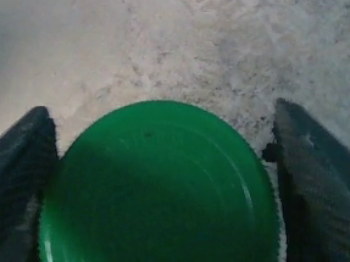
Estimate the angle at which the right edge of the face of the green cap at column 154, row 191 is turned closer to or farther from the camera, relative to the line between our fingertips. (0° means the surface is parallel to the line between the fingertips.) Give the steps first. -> Normal (right, down, forward): x=-0.01, y=-0.21, z=-0.98
Line between the fingertips: x=1.00, y=-0.01, z=0.01
Result: 1 degree closer.
